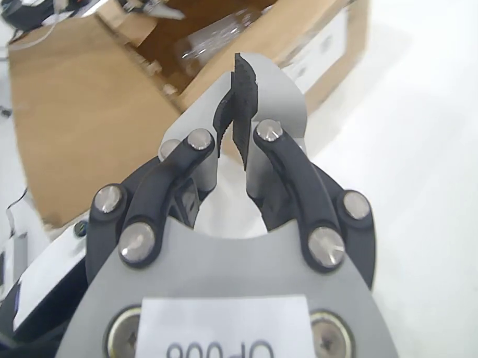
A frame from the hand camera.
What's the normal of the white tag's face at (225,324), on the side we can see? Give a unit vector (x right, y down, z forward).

[0.02, -0.47, -0.88]

